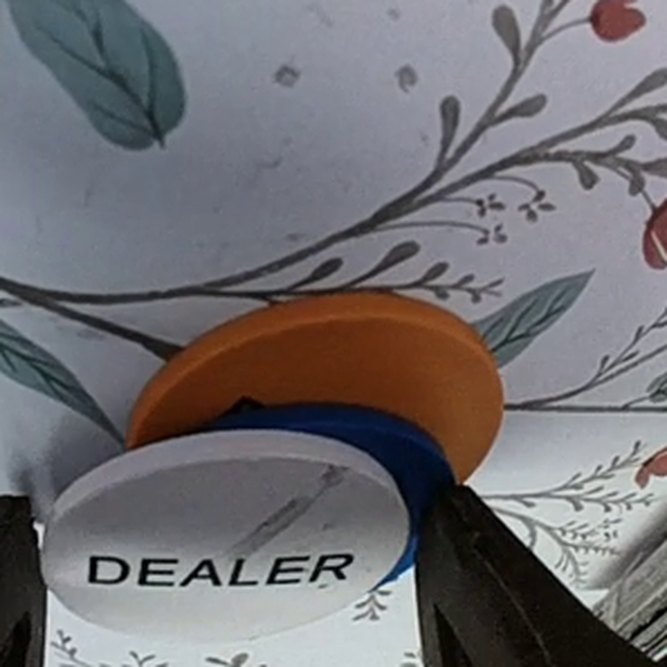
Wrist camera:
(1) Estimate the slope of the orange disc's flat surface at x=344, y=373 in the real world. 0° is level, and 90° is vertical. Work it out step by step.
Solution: Normal (right, down, forward): x=0.21, y=0.66, z=-0.72
Up: x=0.21, y=0.67, z=-0.71
Result: 1 degree
